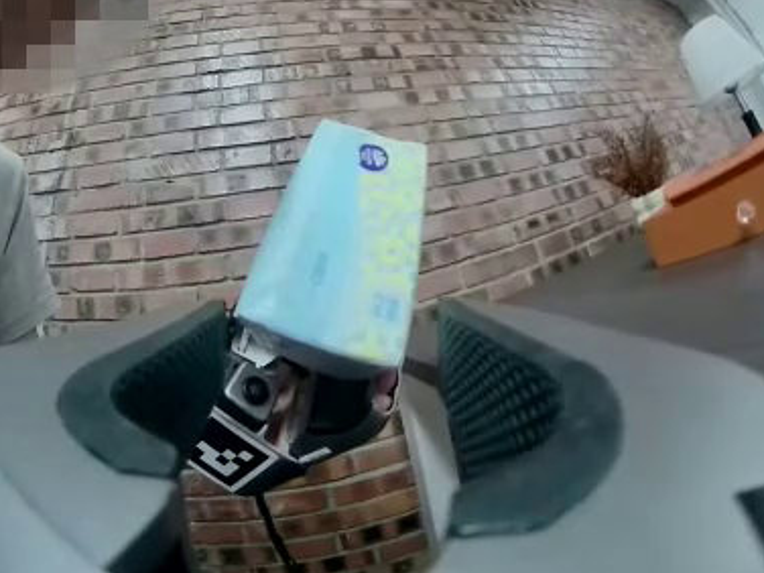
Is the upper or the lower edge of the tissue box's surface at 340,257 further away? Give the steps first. Normal (right, down, forward): x=0.27, y=-0.26, z=-0.93
Result: The upper edge
